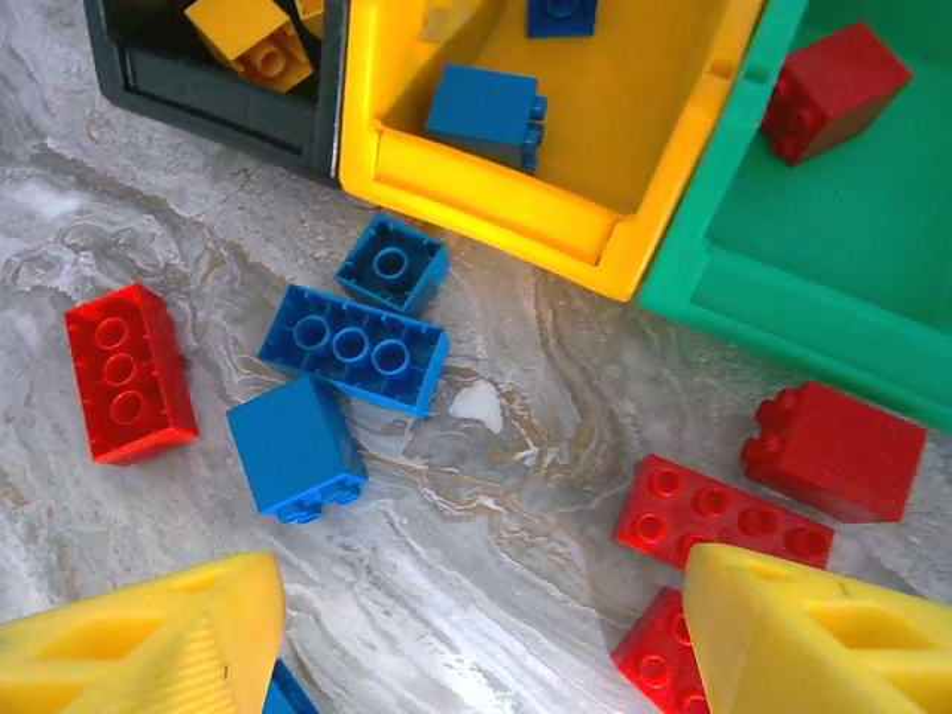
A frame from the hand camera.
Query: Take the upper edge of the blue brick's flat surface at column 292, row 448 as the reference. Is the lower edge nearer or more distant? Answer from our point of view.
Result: Nearer
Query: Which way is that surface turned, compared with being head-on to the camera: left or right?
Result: Left
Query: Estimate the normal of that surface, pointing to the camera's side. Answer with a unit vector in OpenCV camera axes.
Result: (-0.09, -0.29, -0.95)
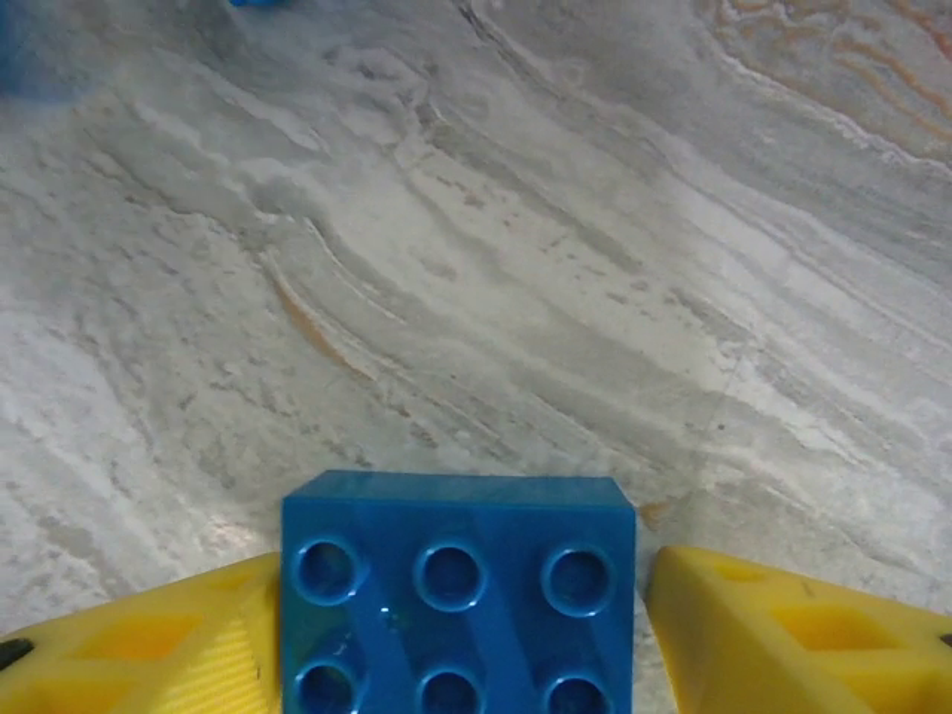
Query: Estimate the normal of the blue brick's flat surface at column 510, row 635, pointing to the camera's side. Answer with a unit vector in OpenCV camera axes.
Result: (-0.03, 0.01, -1.00)
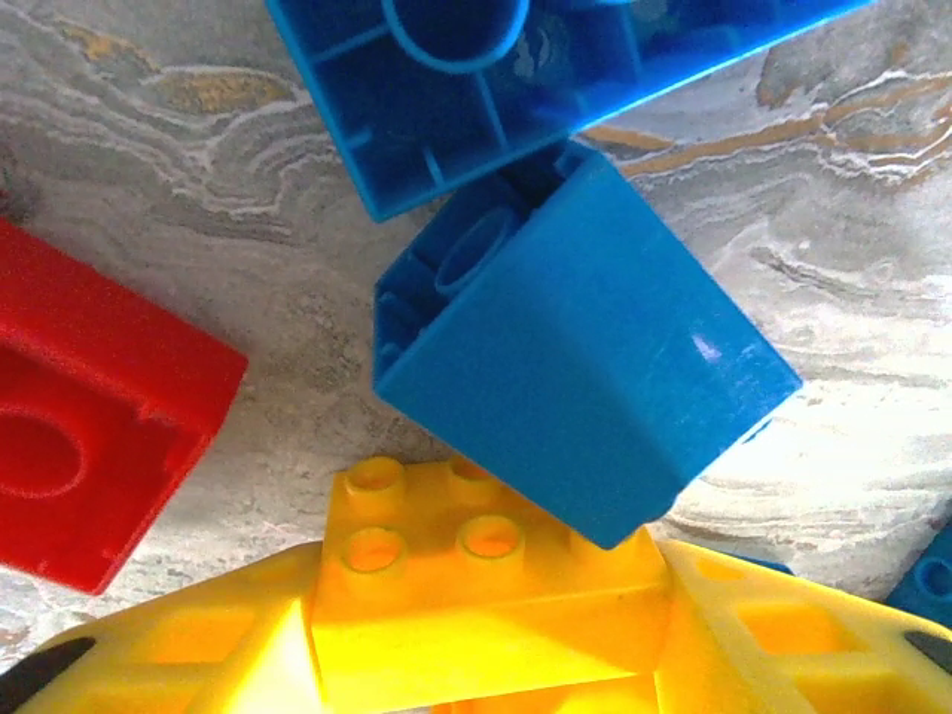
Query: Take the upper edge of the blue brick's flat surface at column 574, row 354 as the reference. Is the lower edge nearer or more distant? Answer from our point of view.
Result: More distant
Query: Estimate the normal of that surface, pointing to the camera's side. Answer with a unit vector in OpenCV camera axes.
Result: (0.13, 0.45, -0.88)
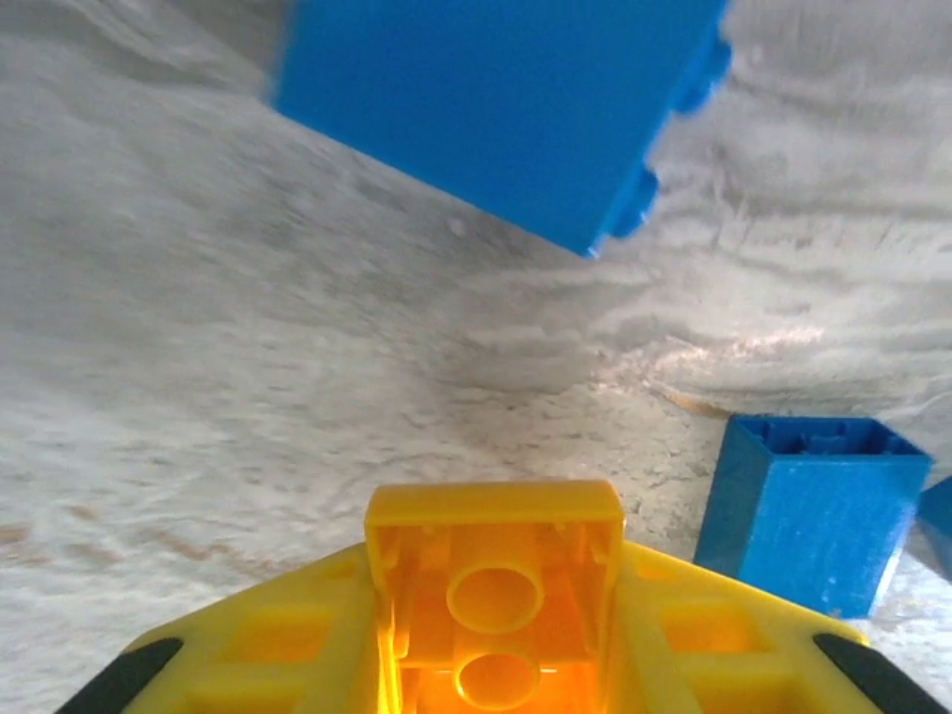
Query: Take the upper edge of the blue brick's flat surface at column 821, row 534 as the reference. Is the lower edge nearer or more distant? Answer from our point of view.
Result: More distant
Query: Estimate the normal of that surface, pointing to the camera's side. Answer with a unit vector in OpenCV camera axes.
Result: (0.07, 0.38, -0.92)
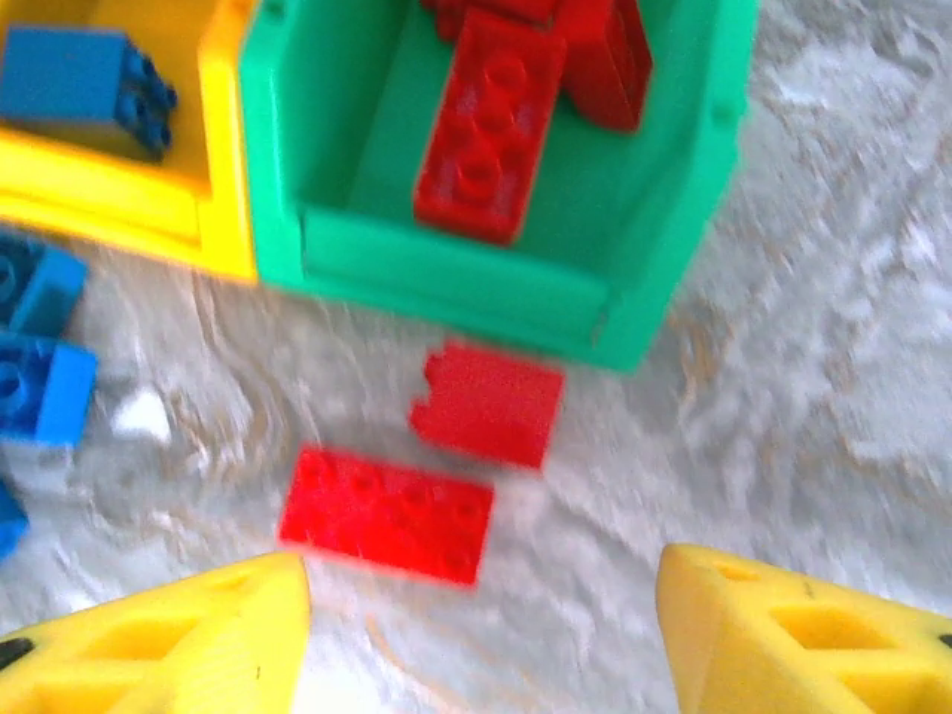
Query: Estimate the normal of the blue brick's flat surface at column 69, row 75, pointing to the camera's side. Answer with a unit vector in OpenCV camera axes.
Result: (0.02, -0.16, -0.99)
